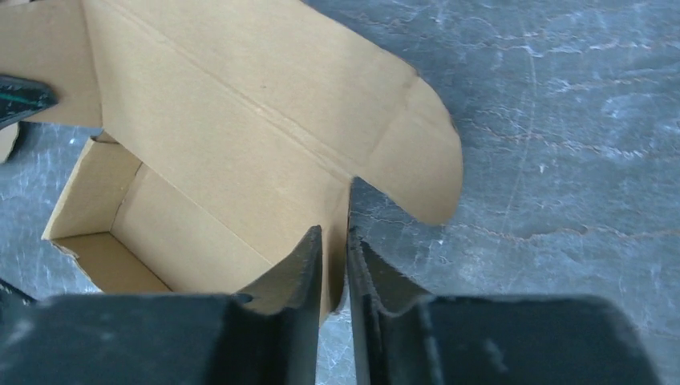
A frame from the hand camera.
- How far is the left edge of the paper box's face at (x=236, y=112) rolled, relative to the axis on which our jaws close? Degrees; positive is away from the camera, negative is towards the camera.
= 28
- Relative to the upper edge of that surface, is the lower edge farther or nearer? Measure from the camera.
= Farther.
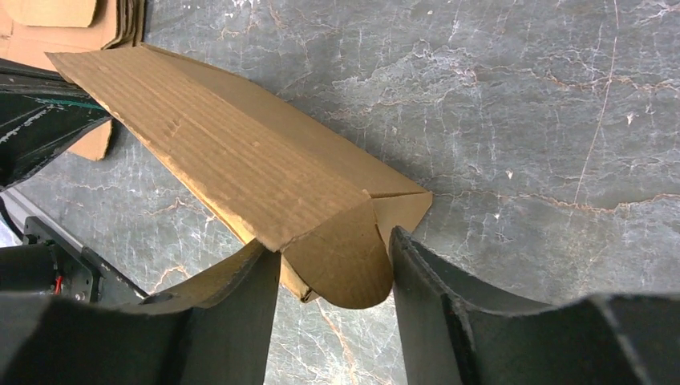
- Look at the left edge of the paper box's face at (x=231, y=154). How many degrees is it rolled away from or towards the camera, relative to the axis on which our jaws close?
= Towards the camera by 7°.
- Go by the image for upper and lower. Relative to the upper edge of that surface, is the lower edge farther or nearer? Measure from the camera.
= Nearer.
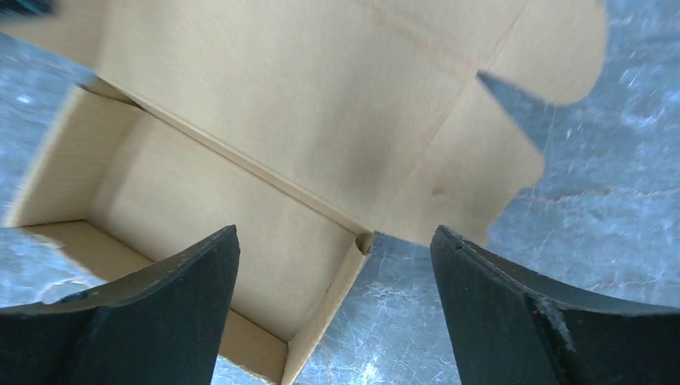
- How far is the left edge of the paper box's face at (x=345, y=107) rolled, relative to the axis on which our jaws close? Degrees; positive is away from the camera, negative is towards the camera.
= 13
